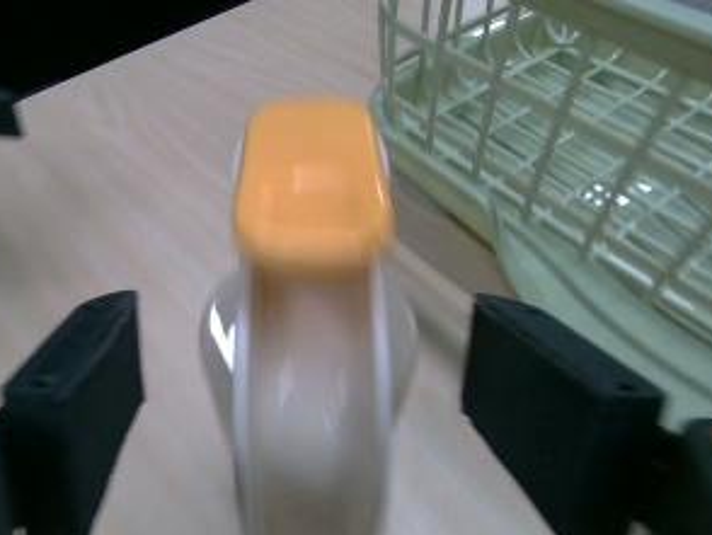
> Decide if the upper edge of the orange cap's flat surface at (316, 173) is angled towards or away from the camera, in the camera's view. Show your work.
Normal (right, down, forward): [0.08, -0.64, -0.77]
Result: away from the camera
